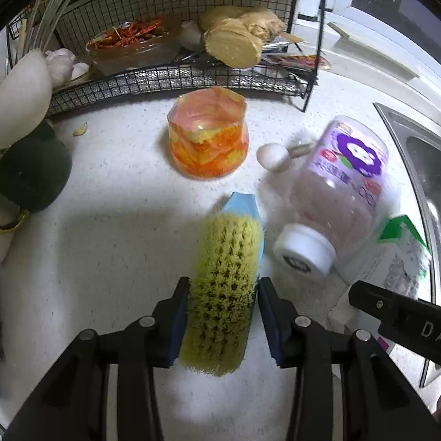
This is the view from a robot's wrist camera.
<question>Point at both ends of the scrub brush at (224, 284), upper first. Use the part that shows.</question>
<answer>(240, 192) and (206, 374)</answer>
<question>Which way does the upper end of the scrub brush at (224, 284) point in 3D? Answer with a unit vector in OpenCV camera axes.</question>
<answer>x=0.19, y=-0.93, z=0.32</answer>
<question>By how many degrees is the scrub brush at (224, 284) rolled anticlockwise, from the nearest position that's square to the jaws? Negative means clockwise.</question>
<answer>-12</answer>
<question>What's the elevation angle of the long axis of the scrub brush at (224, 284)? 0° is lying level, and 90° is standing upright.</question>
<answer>1 deg</answer>
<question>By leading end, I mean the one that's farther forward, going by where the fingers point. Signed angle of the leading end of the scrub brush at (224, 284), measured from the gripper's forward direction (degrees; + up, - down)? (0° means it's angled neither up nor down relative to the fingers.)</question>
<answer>57</answer>
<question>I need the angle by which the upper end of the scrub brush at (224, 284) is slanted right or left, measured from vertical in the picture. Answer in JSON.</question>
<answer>{"direction": "right", "degrees": 11}</answer>
